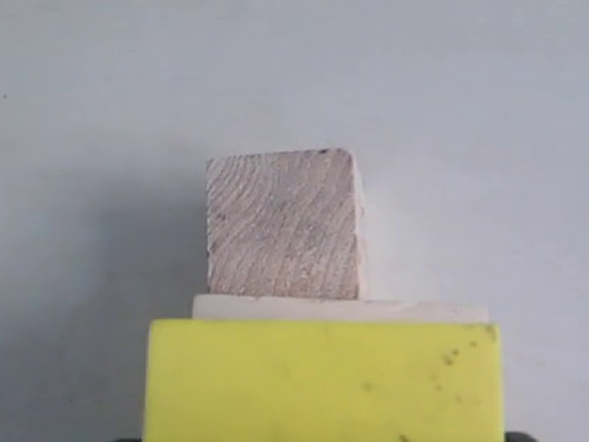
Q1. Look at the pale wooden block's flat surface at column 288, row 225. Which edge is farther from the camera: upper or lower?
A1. the upper edge

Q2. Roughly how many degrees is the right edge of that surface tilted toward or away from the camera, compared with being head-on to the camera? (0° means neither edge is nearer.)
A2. toward the camera by 15°

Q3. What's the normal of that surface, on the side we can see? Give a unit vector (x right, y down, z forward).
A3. (-0.25, -0.14, -0.96)

